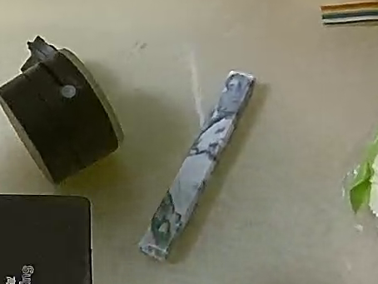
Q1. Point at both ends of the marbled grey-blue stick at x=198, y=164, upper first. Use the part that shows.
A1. x=245, y=72 and x=149, y=256

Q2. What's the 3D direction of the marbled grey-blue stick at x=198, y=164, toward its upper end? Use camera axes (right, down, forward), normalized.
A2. [0.40, -0.73, 0.55]

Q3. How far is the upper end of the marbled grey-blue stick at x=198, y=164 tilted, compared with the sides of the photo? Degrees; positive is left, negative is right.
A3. -28

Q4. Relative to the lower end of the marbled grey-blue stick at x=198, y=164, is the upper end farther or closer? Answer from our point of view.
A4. Farther

